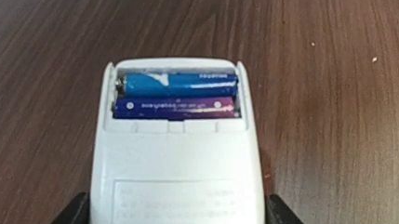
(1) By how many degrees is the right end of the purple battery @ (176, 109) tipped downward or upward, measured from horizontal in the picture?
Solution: 0°
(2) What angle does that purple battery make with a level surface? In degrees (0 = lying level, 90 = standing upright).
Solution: 19°
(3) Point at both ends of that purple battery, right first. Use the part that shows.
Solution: (238, 107) and (113, 108)
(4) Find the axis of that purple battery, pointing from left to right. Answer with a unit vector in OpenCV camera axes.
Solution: (0.99, -0.02, 0.10)
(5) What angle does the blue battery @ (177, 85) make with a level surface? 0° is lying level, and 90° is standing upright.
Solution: 19°
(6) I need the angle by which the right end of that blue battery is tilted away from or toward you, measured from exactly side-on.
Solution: away by 2°
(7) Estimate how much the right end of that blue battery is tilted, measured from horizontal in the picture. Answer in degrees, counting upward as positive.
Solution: 1
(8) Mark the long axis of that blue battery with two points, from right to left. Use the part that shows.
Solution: (236, 84) and (117, 85)
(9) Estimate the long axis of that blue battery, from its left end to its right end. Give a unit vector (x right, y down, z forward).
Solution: (1.00, -0.02, 0.10)
